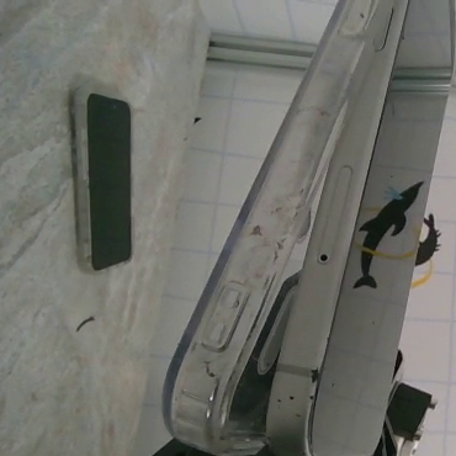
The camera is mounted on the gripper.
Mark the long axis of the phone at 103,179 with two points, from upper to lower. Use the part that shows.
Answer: 98,82 and 109,270
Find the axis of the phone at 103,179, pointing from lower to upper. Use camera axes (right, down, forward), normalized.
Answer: (0.04, -0.98, -0.19)
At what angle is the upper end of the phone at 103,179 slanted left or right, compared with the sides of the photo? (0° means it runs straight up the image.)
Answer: 3 deg left
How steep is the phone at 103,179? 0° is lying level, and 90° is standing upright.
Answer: 1 deg
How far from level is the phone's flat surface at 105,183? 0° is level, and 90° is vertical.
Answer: 1 deg
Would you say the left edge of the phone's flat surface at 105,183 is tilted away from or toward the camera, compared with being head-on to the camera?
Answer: toward the camera
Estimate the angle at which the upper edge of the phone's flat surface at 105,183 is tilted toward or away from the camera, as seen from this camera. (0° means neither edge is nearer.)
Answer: 8 deg toward the camera
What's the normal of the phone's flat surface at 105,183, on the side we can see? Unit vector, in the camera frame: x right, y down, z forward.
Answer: (0.95, 0.10, -0.29)
